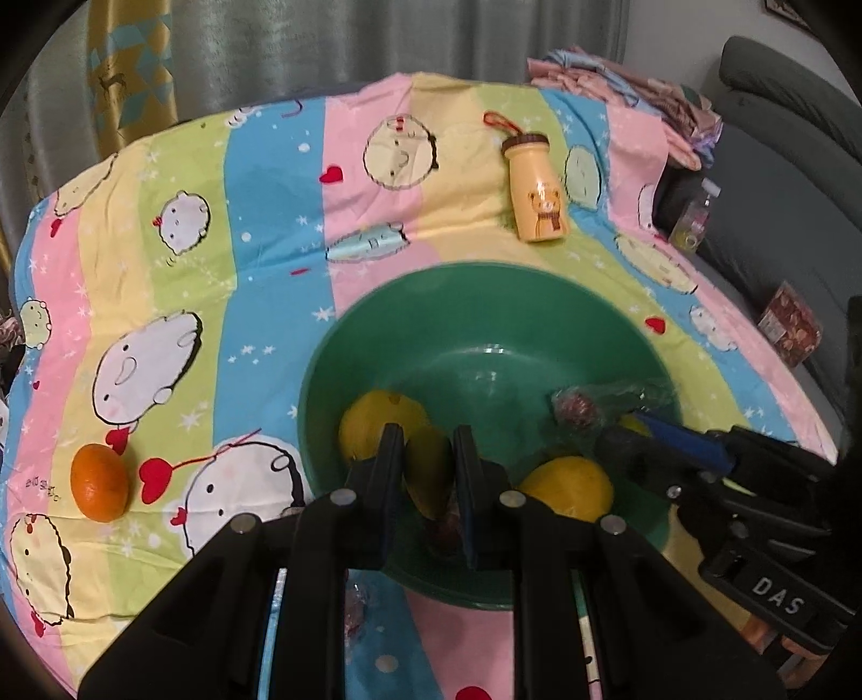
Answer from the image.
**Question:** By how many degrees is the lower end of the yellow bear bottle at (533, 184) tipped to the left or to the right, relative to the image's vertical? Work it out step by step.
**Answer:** Ends: lower (542, 242); upper (521, 128)
Result: Right by 10 deg

